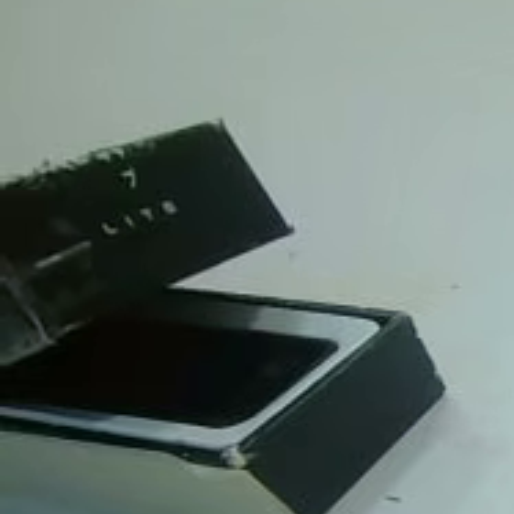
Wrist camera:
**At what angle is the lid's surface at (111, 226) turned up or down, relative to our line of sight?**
5° up

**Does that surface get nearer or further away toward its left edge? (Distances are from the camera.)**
Nearer

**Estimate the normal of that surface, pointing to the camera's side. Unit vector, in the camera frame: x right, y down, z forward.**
x=0.52, y=-0.05, z=-0.85

